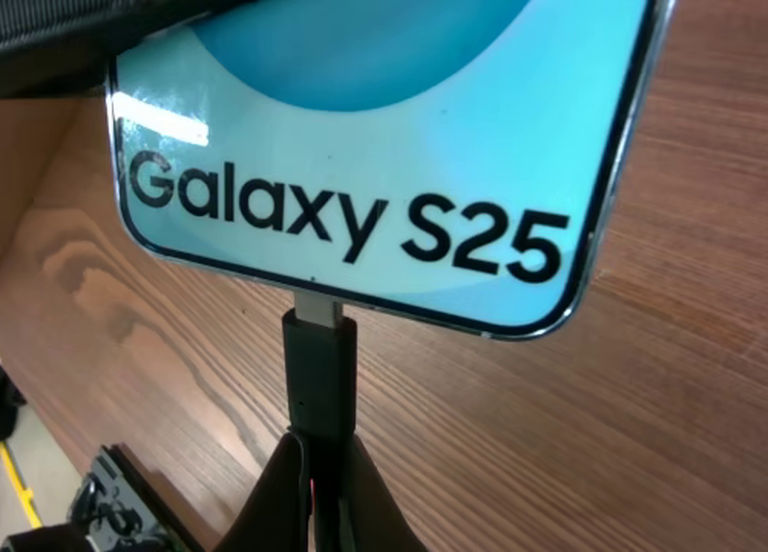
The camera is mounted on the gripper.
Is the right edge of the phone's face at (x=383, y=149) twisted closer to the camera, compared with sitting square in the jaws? Yes
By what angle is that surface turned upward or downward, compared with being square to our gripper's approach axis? 7 degrees upward
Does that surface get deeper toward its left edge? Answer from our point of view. Yes
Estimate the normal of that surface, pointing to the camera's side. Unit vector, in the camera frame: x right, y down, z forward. x=-0.27, y=0.28, z=-0.92
